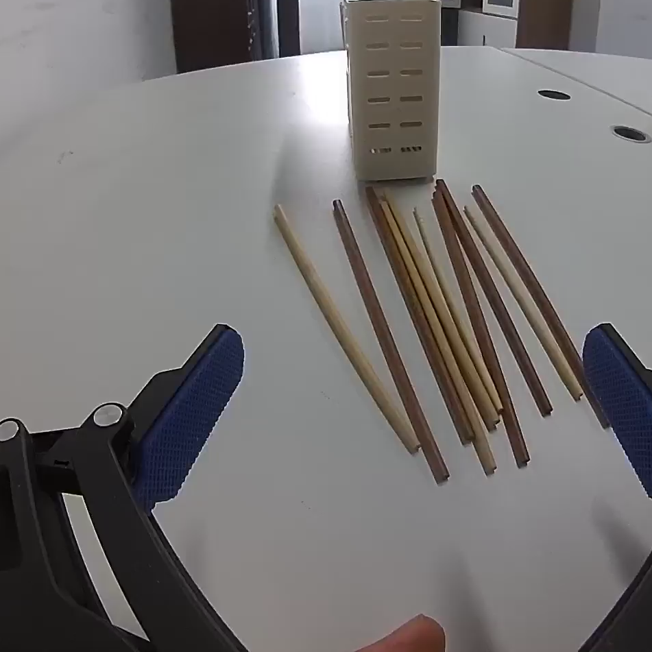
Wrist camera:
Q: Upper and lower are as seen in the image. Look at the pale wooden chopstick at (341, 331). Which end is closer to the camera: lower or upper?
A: Lower
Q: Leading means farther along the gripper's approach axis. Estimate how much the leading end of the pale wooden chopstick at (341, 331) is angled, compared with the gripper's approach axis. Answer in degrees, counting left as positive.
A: 30
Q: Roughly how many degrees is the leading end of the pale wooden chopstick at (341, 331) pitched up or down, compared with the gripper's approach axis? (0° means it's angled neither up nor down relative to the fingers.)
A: 17° up
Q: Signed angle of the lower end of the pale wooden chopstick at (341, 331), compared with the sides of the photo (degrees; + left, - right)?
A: -30
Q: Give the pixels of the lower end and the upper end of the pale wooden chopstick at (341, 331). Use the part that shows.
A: (416, 451) and (274, 206)
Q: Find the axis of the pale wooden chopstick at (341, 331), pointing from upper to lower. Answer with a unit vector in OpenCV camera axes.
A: x=0.35, y=0.66, z=-0.66
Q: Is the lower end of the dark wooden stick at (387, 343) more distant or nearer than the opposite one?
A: Nearer
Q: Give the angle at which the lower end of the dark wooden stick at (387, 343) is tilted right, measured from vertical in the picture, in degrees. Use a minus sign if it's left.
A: 21
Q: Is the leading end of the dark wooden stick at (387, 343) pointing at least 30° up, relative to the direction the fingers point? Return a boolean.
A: False
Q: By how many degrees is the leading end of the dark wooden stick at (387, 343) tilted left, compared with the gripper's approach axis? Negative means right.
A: 19
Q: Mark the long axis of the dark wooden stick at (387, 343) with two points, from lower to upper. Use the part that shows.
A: (444, 481) and (335, 200)
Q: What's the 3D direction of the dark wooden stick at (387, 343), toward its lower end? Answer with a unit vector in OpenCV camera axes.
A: x=0.16, y=0.70, z=-0.69
